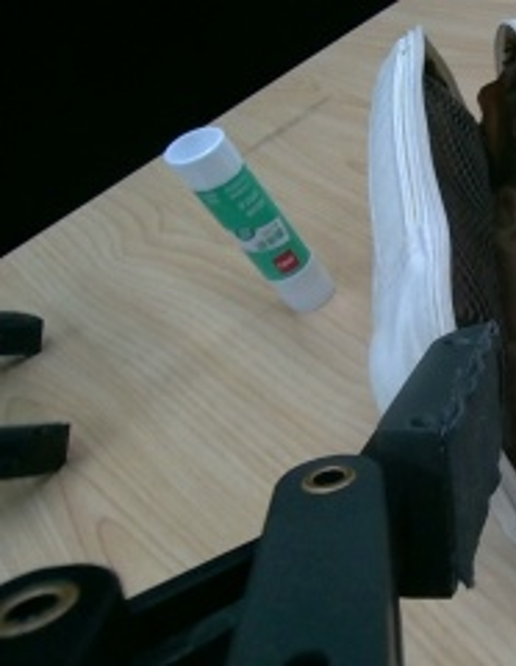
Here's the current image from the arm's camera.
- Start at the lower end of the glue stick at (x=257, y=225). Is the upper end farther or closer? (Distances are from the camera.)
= Closer.
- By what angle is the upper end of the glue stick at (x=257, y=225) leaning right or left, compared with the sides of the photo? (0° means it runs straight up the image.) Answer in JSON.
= {"direction": "left", "degrees": 39}
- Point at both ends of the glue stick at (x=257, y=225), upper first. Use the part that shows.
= (x=183, y=134) and (x=321, y=304)
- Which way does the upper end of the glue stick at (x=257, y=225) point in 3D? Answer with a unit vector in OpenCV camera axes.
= [-0.54, -0.61, -0.59]
